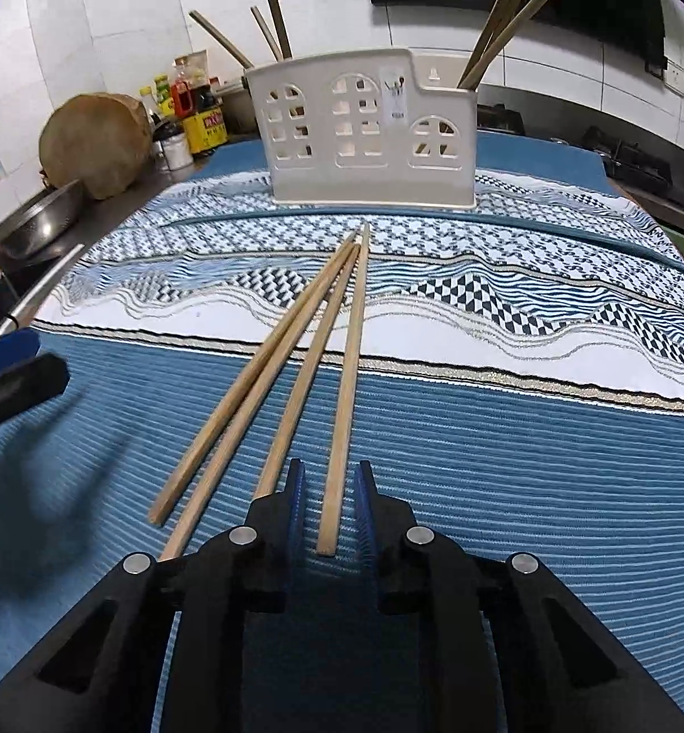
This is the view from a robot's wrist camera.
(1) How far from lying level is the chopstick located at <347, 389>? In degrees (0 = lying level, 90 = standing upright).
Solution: 1 deg.
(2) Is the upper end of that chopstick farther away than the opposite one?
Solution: Yes.
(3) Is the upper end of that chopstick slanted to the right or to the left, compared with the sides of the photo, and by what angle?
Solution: To the right by 7 deg.
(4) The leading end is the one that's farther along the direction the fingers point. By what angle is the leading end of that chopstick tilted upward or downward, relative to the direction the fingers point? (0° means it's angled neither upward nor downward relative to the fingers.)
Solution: Upward by 38 deg.
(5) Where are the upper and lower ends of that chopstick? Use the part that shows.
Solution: <367, 223> and <324, 555>
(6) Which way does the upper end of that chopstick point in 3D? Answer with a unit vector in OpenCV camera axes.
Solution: (0.11, -0.76, 0.64)
